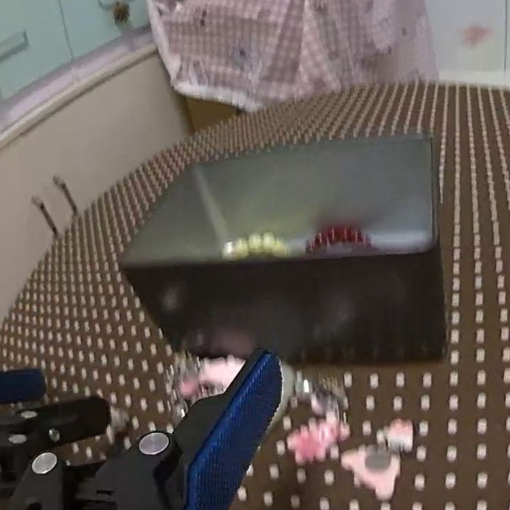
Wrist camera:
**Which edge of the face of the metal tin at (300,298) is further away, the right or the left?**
the left edge

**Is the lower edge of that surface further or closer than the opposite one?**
further

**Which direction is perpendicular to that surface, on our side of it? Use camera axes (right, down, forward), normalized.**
(-0.30, 0.63, -0.72)

